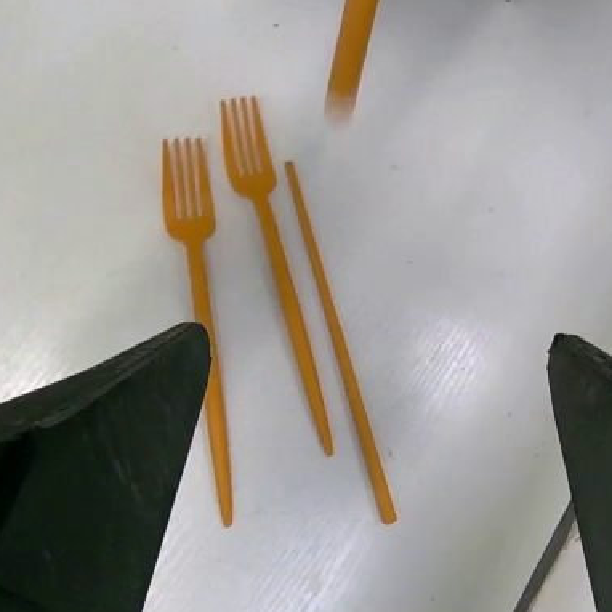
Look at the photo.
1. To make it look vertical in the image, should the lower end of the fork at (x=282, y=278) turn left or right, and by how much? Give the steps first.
Ends: lower (x=332, y=454); upper (x=232, y=99)
Result: turn it 16° left
